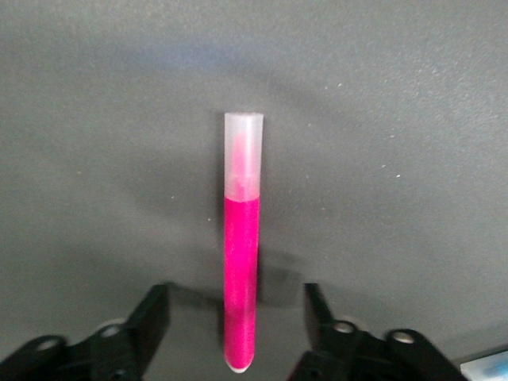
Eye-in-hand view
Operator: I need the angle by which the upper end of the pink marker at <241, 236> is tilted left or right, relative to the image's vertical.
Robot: 1 degree right
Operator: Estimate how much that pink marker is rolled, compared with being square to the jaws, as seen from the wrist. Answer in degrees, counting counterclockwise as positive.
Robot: -2
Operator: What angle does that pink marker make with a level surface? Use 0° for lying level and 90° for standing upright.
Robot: 3 degrees
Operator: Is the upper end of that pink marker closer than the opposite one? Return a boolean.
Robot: true
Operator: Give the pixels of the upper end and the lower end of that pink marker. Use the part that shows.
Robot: <242, 113> and <240, 372>
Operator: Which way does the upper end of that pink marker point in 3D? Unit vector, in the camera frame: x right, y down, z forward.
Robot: (0.02, -0.96, -0.27)
